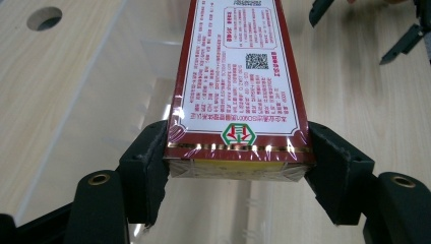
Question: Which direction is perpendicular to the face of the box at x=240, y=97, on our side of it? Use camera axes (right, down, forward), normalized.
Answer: (0.01, -0.47, -0.88)

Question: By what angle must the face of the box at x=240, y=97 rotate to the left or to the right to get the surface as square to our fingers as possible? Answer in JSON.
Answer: {"turn": "left", "degrees": 1}

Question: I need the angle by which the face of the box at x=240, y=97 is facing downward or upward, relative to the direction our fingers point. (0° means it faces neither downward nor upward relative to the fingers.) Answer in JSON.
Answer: {"direction": "up", "degrees": 45}

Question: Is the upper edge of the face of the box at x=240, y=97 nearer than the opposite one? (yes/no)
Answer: No.

